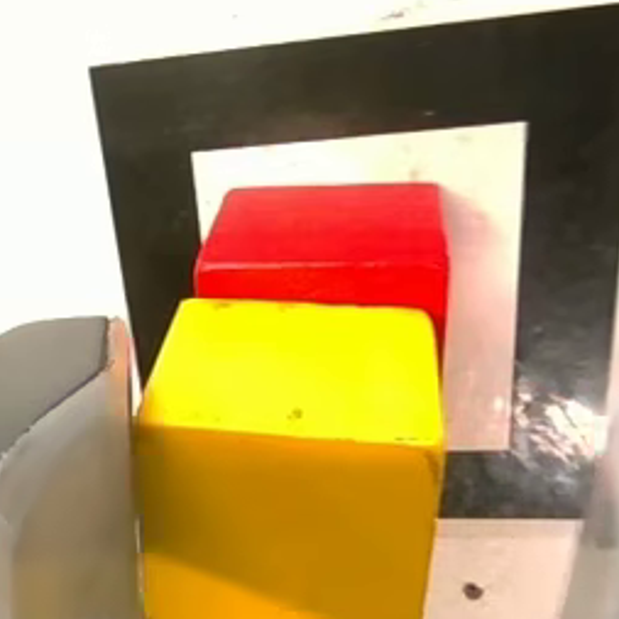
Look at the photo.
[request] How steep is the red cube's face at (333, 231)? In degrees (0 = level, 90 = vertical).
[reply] 89°
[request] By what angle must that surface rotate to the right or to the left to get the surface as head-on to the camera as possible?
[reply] turn it 2° to the right
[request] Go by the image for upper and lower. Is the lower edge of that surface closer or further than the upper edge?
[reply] closer
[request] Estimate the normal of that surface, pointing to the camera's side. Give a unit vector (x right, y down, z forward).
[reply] x=-0.02, y=-0.91, z=-0.42
